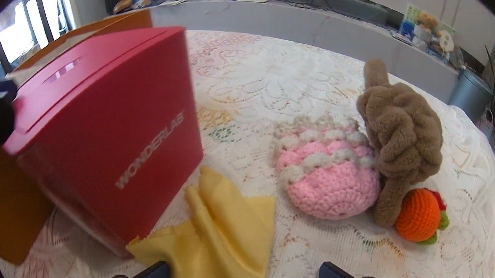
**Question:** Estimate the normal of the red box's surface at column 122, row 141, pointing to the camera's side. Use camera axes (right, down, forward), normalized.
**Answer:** (0.90, 0.30, -0.32)

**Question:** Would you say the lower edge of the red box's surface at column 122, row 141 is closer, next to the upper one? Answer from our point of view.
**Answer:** no

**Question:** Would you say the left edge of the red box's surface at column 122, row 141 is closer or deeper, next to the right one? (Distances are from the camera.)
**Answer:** closer

